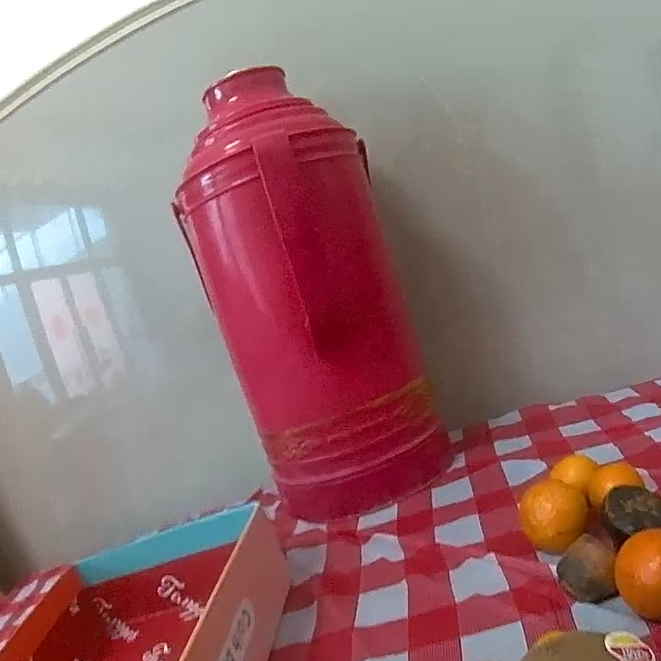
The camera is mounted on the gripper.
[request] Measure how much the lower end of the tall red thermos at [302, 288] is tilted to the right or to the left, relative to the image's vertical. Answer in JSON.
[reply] {"direction": "right", "degrees": 18}
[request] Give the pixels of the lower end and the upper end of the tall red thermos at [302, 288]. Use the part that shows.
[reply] [379, 507] and [236, 71]
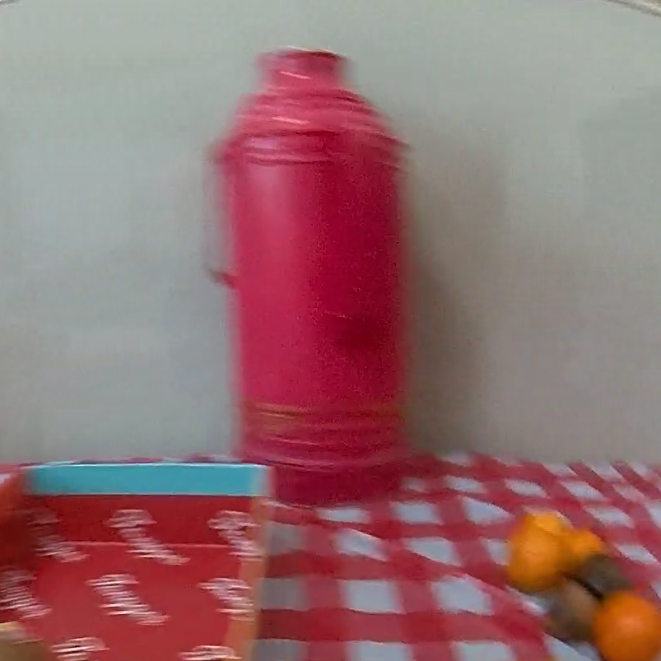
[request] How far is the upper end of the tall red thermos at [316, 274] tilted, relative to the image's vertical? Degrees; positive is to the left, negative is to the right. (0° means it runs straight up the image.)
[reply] 3
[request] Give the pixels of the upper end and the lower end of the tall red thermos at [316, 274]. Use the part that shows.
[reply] [298, 49] and [320, 505]
